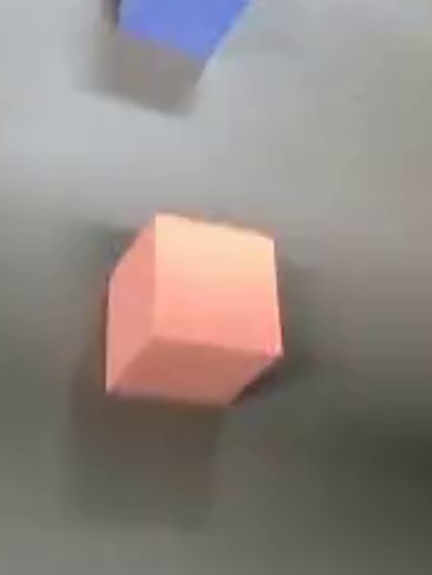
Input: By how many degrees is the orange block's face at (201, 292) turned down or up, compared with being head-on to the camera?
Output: 27° up
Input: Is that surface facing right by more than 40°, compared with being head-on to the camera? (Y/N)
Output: N
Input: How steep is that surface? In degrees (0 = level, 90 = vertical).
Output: 1°
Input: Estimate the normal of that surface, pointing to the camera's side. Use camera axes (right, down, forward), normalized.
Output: x=0.41, y=-0.42, z=-0.81
